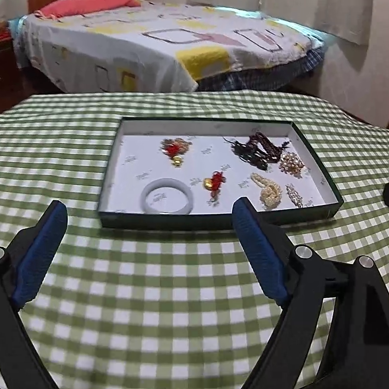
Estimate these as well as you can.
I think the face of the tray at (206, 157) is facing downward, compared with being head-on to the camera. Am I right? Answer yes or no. no
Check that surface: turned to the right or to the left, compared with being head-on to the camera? right
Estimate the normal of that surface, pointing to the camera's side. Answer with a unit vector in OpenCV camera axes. x=0.10, y=-0.65, z=-0.75
